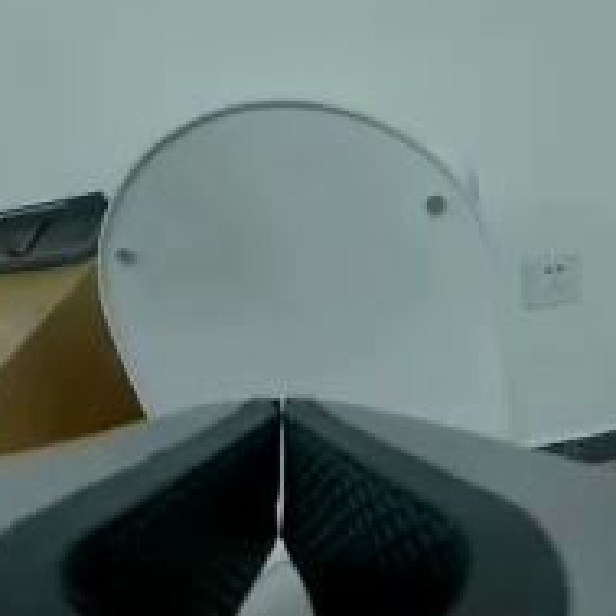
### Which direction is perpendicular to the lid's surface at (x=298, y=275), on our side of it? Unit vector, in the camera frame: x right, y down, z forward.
(-0.12, 0.51, -0.85)

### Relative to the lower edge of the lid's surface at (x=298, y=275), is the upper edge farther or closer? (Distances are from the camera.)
Closer

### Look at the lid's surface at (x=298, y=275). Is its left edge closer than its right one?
No

